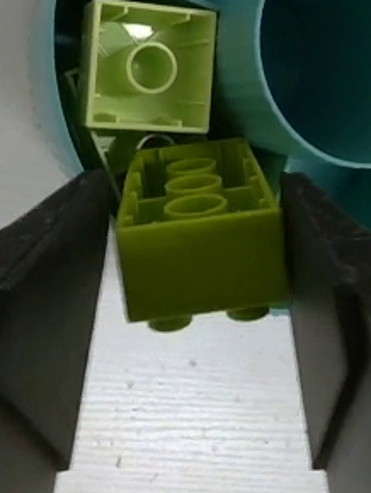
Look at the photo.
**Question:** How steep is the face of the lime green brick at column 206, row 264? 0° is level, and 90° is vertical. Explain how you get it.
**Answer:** Normal (right, down, forward): (0.02, 0.25, -0.97)
Up: (0.32, 0.21, -0.92)
Result: 18°

